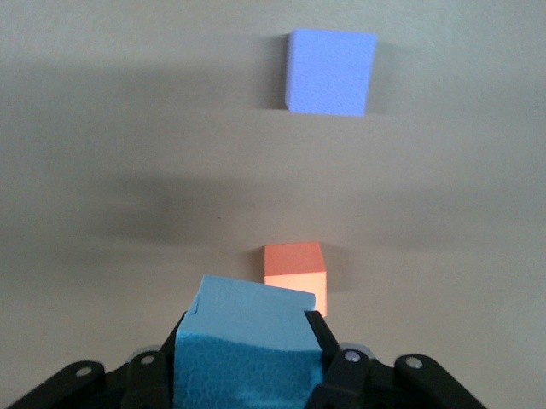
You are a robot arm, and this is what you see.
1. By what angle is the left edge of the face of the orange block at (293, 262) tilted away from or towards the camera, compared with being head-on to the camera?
Away by 3 degrees.
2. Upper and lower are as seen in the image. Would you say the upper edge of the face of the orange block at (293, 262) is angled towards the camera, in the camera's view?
Nope.
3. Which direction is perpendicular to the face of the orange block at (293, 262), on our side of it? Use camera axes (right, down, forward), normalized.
x=-0.06, y=-0.90, z=-0.43
